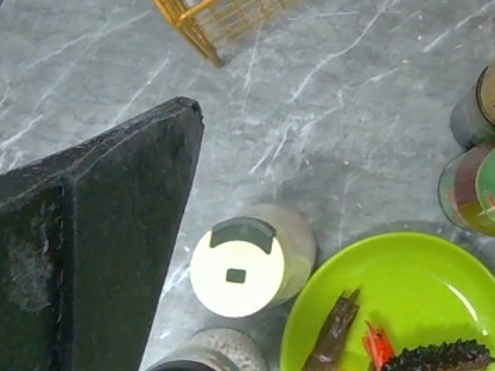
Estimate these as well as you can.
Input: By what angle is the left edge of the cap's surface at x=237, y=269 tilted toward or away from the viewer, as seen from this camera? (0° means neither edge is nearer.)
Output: 11° away.
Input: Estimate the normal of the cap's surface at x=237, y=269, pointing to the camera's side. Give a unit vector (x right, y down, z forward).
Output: [-0.18, -0.08, -0.98]
